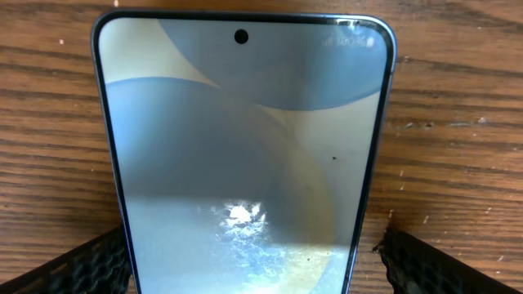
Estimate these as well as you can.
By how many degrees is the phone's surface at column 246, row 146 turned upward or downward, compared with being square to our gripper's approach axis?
5 degrees upward

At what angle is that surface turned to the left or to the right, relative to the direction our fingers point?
1 degree to the right

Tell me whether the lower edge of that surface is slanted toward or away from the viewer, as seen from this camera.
Away from the viewer

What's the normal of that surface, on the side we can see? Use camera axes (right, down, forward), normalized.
x=0.01, y=0.36, z=-0.93

